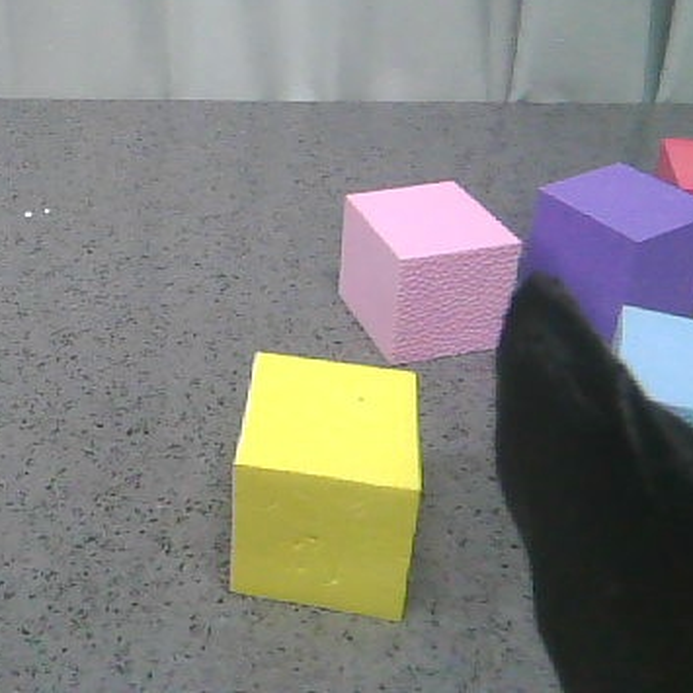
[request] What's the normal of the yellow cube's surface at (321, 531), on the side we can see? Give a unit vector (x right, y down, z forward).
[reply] (-0.06, 0.60, -0.80)
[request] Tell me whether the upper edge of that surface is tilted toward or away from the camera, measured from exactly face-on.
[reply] toward
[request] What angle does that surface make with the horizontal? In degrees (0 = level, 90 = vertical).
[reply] 90°
